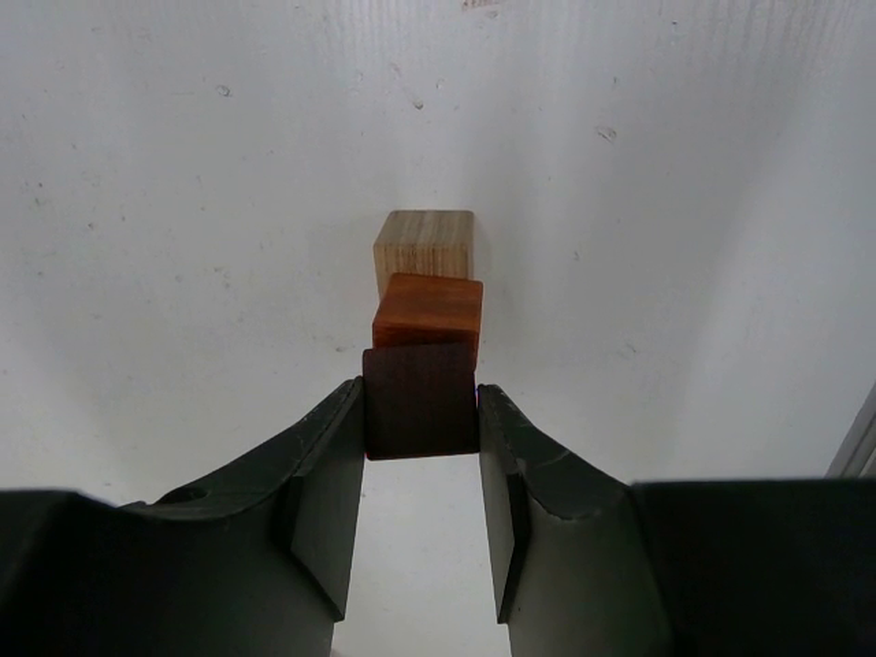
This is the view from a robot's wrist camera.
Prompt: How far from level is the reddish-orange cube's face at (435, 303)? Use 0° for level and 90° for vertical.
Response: 86°.

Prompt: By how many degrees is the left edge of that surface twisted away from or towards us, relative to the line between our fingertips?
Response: Towards us by 2°.

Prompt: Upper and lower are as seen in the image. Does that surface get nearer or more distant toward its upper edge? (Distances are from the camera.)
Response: More distant.

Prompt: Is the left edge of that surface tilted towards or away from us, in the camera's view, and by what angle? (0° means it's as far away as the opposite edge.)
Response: Towards us by 2°.

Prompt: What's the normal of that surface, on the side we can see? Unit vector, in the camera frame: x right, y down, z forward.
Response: (0.02, -0.79, -0.61)

